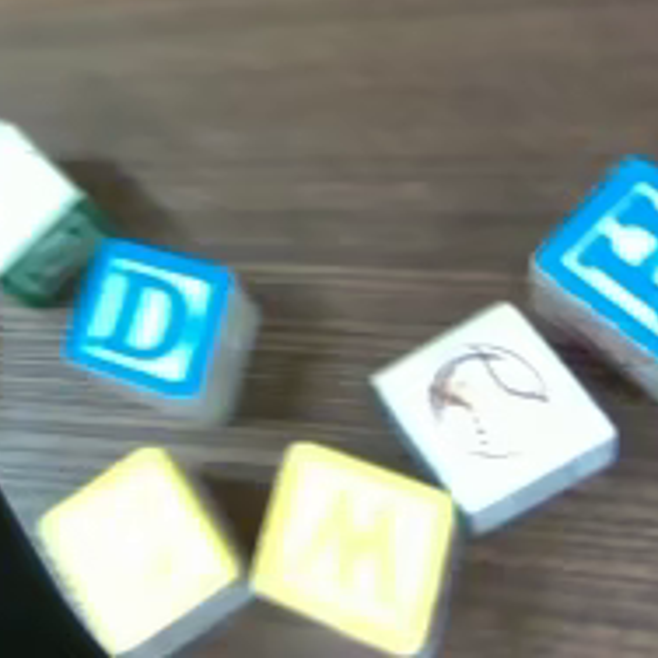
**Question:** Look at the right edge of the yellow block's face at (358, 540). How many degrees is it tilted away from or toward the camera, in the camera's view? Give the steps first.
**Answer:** Normal (right, down, forward): (-0.14, -0.24, -0.96)
Result: 7 degrees toward the camera

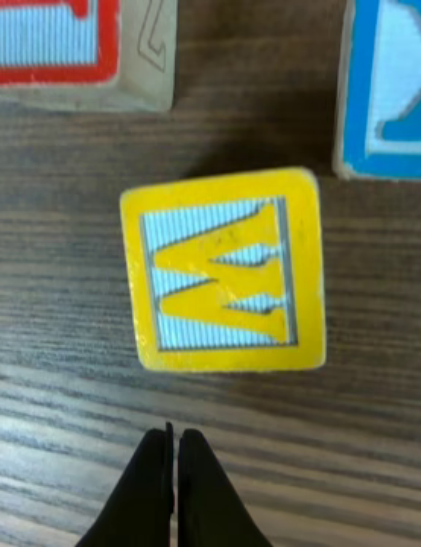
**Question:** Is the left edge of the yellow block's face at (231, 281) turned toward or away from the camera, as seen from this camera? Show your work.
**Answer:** Normal (right, down, forward): (-0.20, 0.21, -0.96)
Result: away from the camera

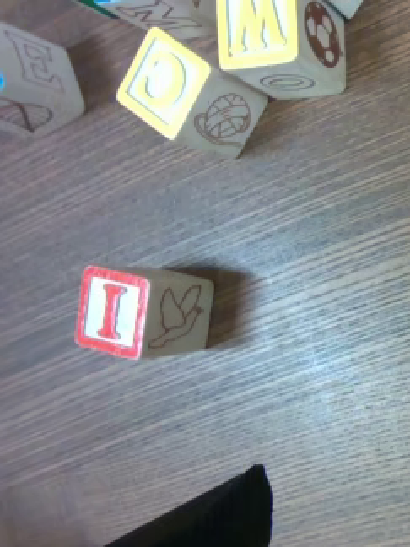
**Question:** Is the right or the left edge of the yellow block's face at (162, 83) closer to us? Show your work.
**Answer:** Normal (right, down, forward): (-0.68, -0.02, -0.73)
Result: the right edge

